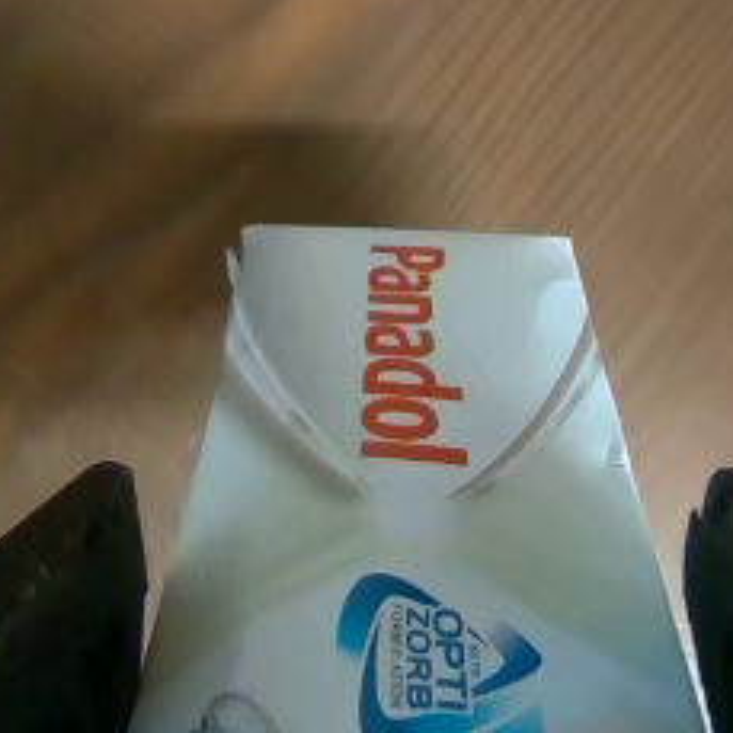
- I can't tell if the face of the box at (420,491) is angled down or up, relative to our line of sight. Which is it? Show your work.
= Normal (right, down, forward): x=-0.10, y=-0.71, z=-0.70
Result: up
